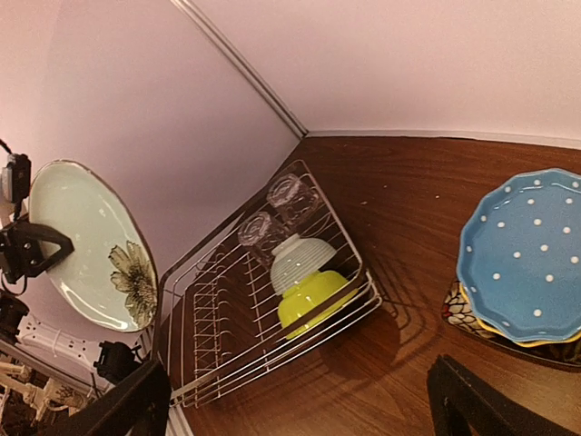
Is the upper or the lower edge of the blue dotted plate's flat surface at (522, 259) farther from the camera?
upper
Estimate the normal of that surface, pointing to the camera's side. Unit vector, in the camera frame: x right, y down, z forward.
[-0.68, -0.52, -0.52]
